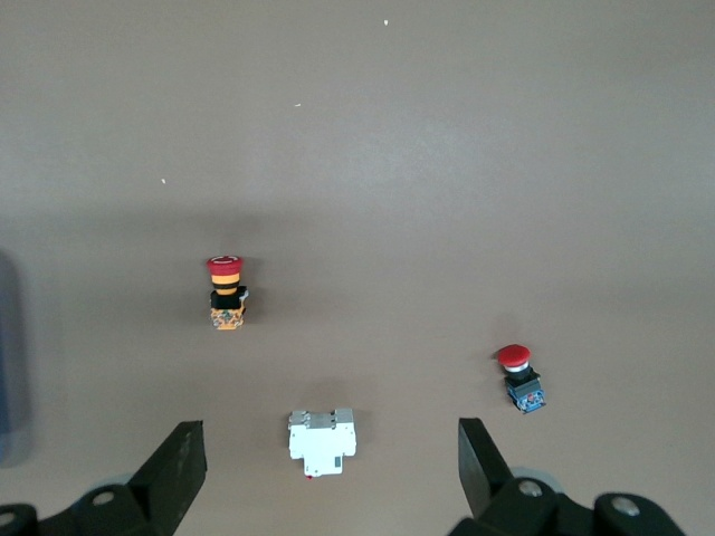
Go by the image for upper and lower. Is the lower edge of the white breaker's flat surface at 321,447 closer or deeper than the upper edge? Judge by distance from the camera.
deeper
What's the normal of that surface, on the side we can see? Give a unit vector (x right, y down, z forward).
(0.08, 0.17, -0.98)
